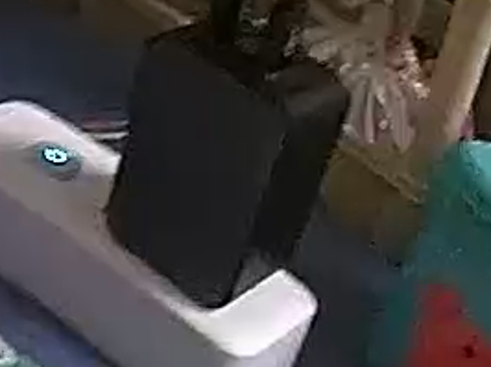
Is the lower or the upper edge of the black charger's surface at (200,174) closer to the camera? Upper
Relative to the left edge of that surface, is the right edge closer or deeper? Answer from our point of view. Closer
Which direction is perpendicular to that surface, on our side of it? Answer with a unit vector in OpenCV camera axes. x=-0.46, y=0.30, z=-0.84
